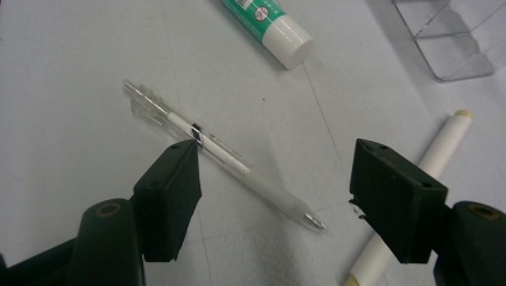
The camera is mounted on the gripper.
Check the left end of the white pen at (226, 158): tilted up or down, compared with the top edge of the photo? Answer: up
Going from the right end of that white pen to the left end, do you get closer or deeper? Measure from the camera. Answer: deeper
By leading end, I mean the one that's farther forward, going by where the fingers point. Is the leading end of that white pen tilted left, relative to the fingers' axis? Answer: yes
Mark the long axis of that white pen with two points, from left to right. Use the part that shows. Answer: (123, 84) and (324, 228)
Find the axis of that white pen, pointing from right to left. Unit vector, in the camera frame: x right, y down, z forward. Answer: x=-0.81, y=-0.56, z=0.18
